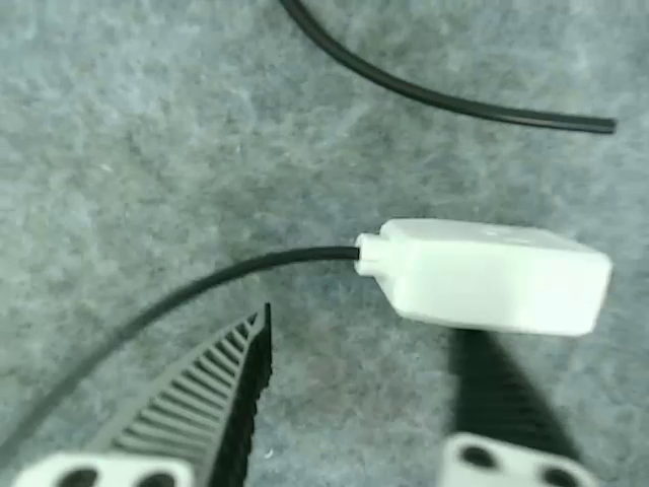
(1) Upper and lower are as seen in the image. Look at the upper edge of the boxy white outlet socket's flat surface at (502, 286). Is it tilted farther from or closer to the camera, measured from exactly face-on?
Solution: closer
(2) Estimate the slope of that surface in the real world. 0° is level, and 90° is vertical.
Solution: 13 degrees
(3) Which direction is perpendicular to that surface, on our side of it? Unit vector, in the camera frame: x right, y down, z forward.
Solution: x=-0.02, y=0.15, z=-0.99
